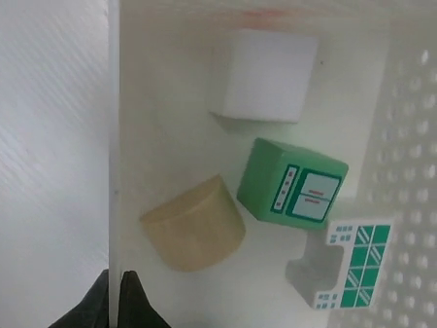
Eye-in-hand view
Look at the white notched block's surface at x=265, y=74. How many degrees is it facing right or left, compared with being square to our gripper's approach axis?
0 degrees
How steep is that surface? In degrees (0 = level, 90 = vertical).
2 degrees
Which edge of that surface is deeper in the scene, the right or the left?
the right edge
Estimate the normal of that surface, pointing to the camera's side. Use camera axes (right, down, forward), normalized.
x=0.19, y=0.23, z=-0.95
